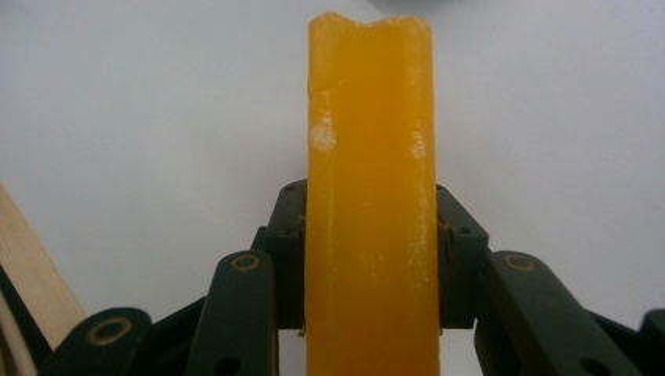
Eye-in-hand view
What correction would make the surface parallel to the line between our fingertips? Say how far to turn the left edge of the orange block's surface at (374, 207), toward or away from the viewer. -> turn it toward the viewer by 3 deg
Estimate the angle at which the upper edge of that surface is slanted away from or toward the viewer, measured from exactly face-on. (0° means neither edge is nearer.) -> away by 2 deg
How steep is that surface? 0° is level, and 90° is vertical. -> 9 deg
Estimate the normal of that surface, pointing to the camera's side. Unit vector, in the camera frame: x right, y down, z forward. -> x=-0.04, y=-0.09, z=-0.99
